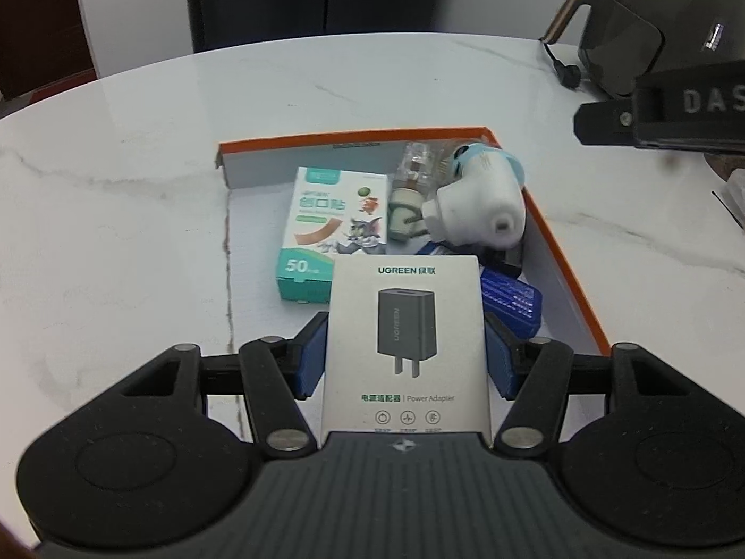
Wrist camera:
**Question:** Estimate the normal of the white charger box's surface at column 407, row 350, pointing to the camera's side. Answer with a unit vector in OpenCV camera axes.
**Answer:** [-0.06, -0.47, -0.88]

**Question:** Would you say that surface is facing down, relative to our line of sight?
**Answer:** No.

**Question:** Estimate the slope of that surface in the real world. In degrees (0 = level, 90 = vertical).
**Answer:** 9 degrees.

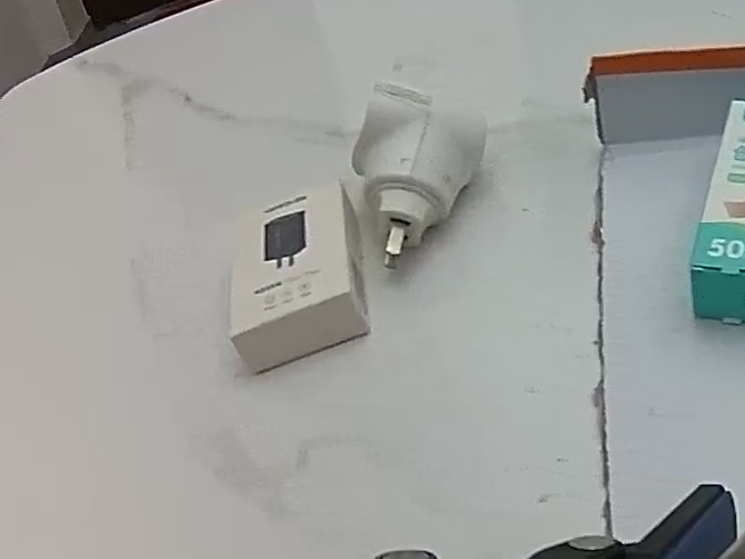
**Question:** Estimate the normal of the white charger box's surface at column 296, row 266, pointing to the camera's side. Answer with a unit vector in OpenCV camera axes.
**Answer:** [-0.33, -0.66, -0.68]

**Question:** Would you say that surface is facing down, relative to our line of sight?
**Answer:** No.

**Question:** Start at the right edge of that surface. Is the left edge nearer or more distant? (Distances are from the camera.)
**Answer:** More distant.

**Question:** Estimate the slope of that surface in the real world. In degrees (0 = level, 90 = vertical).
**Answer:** 1 degree.

